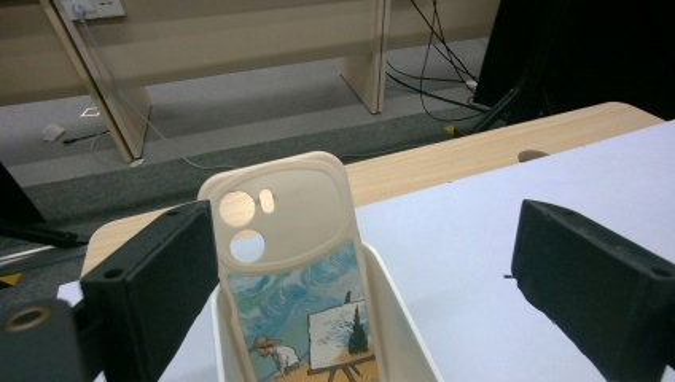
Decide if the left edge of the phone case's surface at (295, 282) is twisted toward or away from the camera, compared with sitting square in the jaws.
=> Toward.
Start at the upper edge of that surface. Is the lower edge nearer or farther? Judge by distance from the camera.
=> Farther.
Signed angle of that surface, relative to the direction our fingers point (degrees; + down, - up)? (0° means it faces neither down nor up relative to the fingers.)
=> -8
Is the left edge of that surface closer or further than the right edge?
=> Closer.
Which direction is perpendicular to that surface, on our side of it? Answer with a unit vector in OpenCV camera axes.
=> (0.27, 0.16, -0.95)
